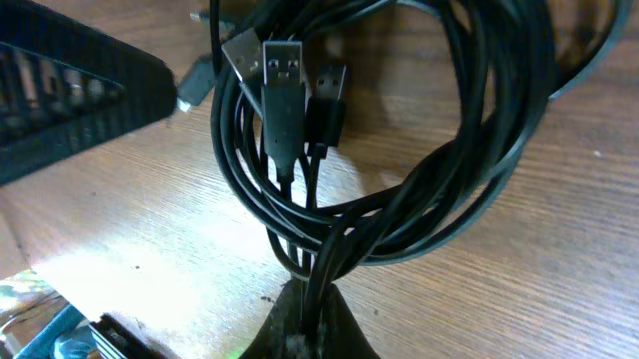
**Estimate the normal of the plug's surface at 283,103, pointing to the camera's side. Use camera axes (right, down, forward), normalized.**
(0.06, 0.38, -0.92)

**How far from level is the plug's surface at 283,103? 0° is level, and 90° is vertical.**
37°

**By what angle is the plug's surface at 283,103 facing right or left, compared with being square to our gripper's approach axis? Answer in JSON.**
{"direction": "right", "degrees": 3}

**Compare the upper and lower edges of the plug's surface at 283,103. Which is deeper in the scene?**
the lower edge

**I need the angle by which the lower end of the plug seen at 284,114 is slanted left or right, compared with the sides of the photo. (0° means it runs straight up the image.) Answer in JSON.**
{"direction": "right", "degrees": 1}

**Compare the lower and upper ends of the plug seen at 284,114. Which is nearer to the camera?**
the upper end

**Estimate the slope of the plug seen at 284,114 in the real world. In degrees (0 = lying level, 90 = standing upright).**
2°

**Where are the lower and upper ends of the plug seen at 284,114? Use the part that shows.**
285,182 and 283,41

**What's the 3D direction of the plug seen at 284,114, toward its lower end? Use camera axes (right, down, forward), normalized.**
(-0.03, 0.92, 0.38)

